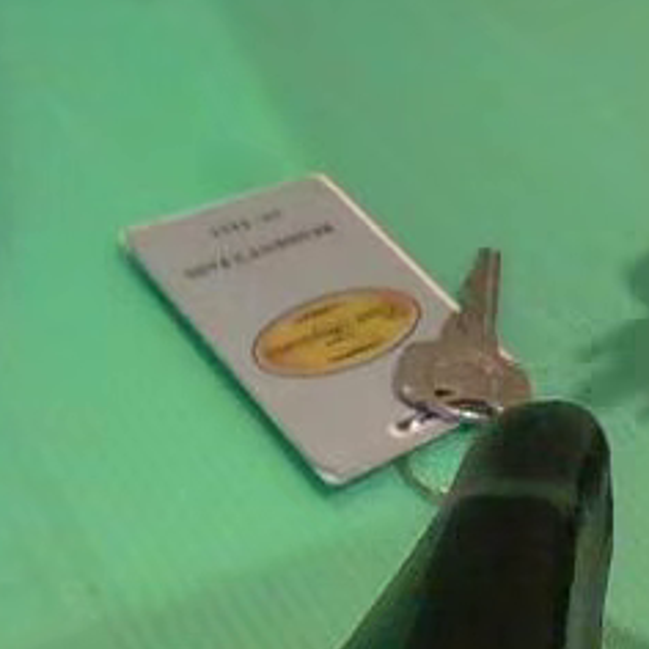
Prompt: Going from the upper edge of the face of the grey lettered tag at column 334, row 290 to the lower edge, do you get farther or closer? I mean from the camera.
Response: Closer.

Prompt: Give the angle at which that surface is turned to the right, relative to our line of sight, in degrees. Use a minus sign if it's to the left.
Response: 3

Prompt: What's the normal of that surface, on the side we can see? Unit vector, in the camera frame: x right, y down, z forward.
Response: [0.03, -0.71, -0.71]

